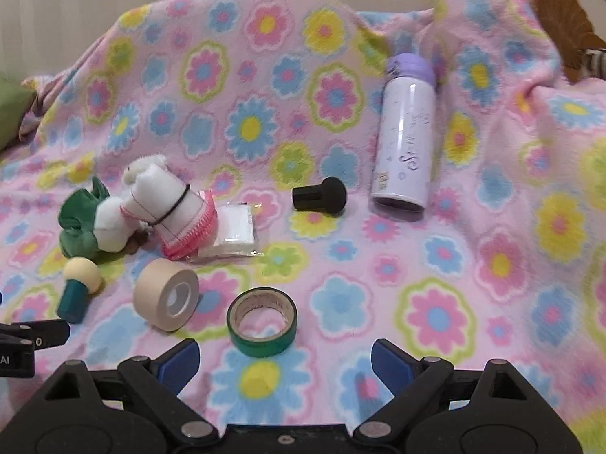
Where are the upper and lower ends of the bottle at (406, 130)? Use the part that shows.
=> (411, 53) and (396, 208)
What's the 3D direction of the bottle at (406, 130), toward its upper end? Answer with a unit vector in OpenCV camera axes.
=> [0.19, -0.98, 0.08]
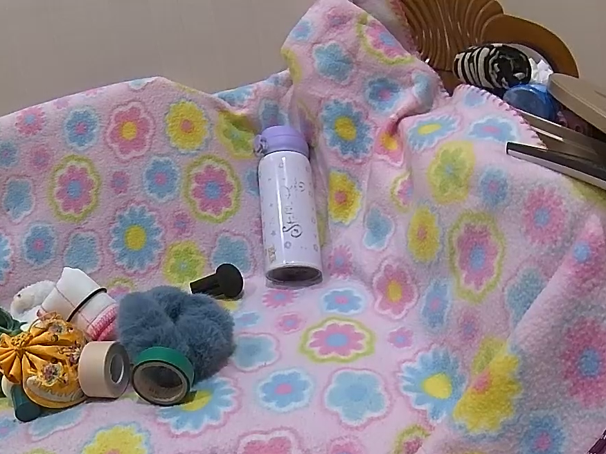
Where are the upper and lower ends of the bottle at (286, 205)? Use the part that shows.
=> (276, 125) and (293, 285)
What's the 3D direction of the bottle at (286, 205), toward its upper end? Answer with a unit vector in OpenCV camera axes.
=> [-0.08, -0.91, 0.41]
